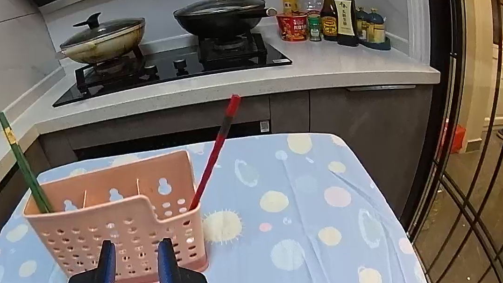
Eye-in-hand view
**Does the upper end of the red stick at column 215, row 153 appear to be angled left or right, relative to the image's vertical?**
right

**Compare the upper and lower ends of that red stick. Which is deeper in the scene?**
lower

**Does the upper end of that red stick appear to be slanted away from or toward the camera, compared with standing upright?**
away

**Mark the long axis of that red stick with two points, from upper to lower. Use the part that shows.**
column 237, row 95 and column 191, row 211

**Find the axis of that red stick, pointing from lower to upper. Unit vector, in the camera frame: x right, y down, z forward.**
(0.39, -0.90, -0.20)

